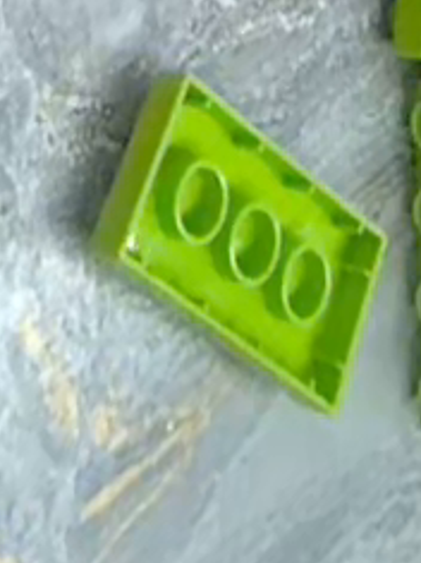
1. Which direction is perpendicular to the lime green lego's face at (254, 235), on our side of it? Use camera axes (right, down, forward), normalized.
x=0.66, y=0.15, z=-0.73
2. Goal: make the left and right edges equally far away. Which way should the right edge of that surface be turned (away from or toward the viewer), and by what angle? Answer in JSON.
{"turn": "toward", "degrees": 43}
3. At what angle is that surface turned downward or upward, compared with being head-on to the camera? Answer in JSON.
{"direction": "down", "degrees": 10}
